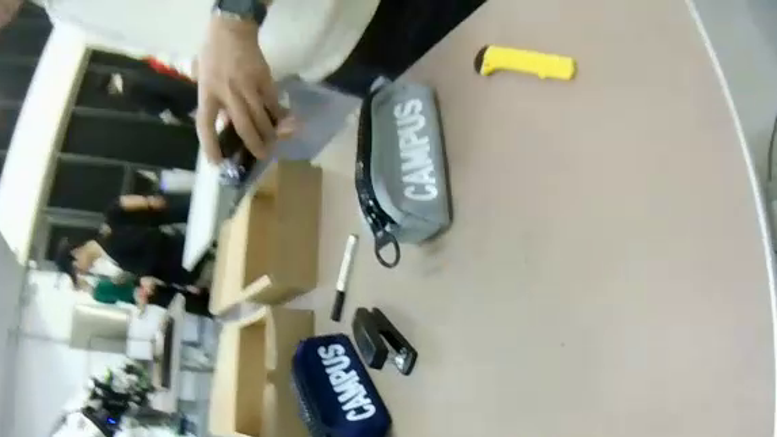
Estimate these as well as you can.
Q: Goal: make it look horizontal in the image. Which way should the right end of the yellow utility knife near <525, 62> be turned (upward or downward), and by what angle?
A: turn it upward by 9 degrees
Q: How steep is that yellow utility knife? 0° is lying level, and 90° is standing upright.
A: 4 degrees
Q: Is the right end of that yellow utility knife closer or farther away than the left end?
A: closer
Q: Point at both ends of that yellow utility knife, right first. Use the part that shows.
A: <575, 70> and <475, 55>
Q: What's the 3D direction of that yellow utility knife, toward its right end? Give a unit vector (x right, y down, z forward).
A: (0.50, 0.32, -0.81)
